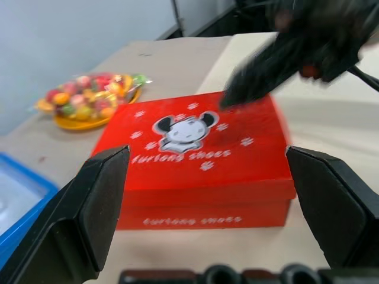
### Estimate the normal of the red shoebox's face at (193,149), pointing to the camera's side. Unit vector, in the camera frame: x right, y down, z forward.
[-0.22, -0.74, -0.64]

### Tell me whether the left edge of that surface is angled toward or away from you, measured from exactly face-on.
away from me

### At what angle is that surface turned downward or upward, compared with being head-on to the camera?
47° upward

